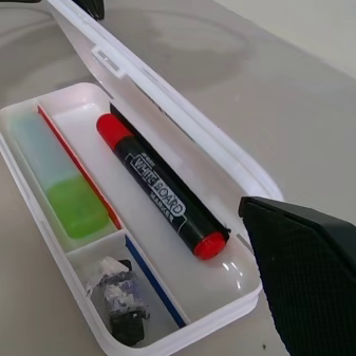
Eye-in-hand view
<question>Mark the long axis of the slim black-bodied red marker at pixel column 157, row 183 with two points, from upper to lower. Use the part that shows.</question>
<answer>column 102, row 115 and column 215, row 255</answer>
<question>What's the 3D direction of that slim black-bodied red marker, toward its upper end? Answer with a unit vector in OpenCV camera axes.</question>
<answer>(-0.55, -0.65, 0.53)</answer>
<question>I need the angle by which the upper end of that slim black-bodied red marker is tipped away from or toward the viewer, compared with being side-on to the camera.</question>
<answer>34° away from the viewer</answer>
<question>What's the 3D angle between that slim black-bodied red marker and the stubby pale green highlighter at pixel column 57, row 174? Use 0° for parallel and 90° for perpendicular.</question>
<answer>7°</answer>
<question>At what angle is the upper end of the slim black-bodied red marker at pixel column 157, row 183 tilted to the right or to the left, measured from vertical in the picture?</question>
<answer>39° to the left</answer>
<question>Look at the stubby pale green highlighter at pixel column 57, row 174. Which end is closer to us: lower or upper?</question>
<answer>the lower end</answer>
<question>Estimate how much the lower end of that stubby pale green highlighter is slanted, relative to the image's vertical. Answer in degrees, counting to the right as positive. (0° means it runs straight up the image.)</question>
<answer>31</answer>
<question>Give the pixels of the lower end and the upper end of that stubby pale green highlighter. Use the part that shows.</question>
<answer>column 94, row 234 and column 21, row 114</answer>
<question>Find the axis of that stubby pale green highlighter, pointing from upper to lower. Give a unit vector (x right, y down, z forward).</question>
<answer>(0.54, 0.57, -0.62)</answer>
